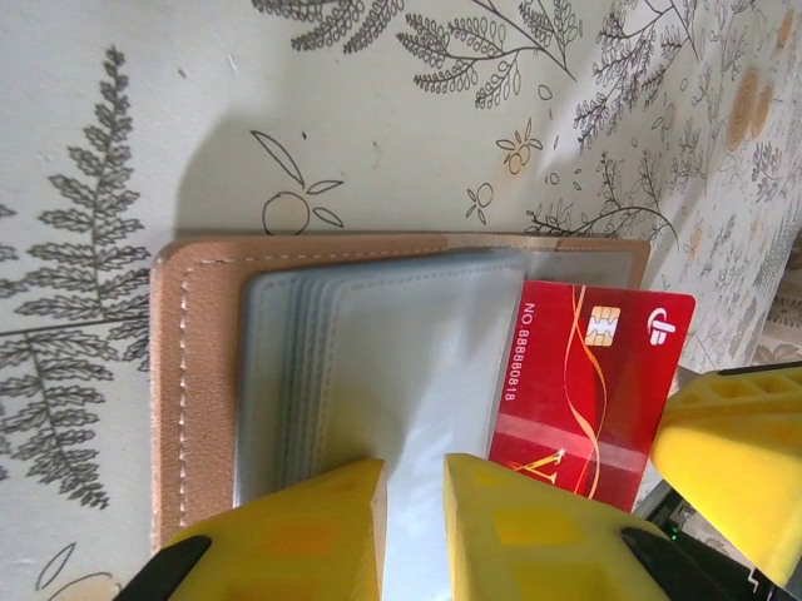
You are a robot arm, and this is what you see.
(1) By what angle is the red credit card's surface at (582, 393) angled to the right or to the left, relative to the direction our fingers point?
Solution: 4° right
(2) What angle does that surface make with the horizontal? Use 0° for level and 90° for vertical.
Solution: 41°
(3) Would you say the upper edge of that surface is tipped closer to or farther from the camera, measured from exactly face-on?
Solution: closer
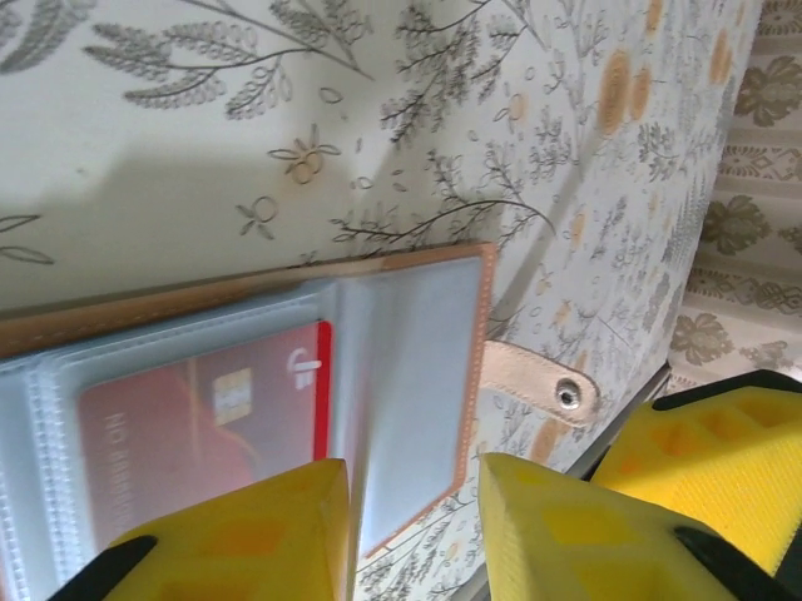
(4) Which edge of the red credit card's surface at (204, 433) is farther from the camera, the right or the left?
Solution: right
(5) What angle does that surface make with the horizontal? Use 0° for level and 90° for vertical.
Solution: 1°
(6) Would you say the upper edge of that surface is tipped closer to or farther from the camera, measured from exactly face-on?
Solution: closer
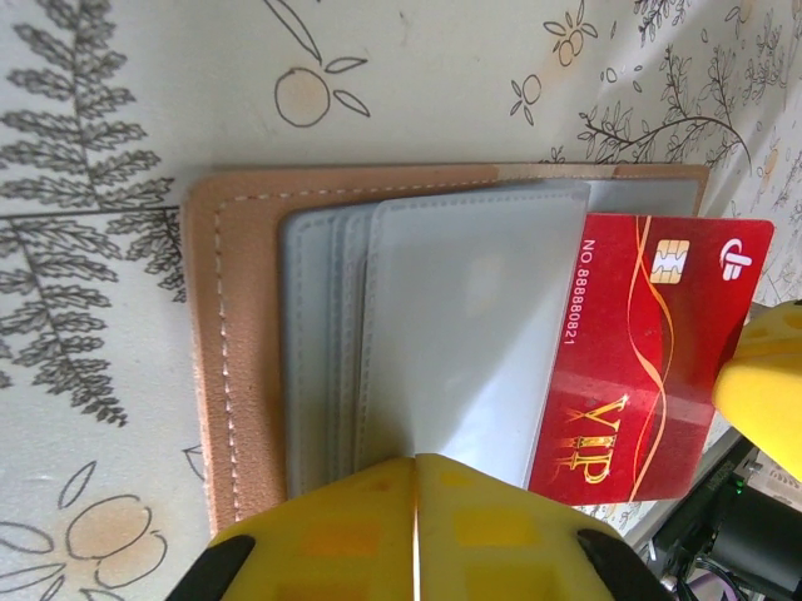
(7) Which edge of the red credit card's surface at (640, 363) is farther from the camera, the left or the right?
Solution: right
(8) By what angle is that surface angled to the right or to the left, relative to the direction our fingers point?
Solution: 10° right
